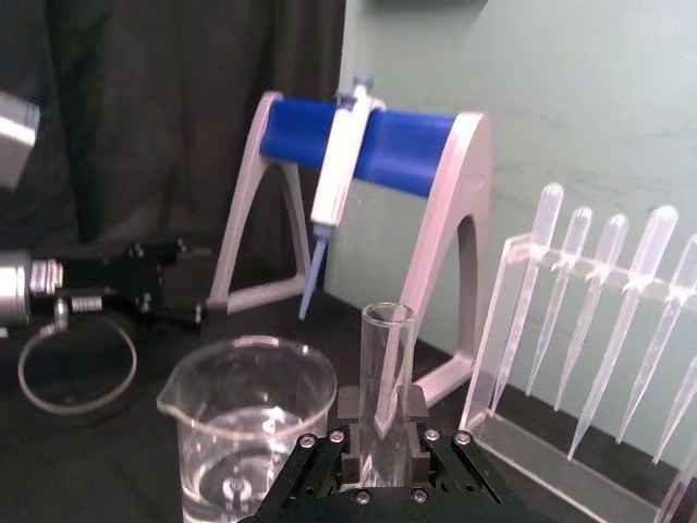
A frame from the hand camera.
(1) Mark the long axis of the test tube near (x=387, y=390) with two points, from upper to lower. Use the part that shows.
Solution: (x=388, y=303) and (x=385, y=487)
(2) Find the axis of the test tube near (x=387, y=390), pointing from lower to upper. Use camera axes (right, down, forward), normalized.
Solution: x=-0.01, y=-0.97, z=-0.23
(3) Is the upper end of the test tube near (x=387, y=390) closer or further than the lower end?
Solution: Closer
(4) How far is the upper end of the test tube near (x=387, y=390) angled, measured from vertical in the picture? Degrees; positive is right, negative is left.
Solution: 1
